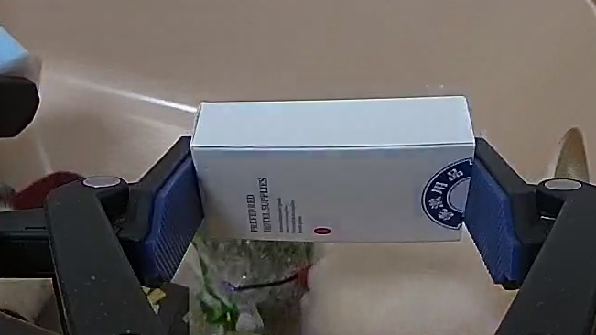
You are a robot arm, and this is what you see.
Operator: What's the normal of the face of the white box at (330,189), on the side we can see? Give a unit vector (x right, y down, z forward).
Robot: [-0.05, 0.63, -0.78]
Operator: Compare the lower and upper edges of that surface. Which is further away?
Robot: Lower.
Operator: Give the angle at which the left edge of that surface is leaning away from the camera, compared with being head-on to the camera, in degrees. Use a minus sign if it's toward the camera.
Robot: 0
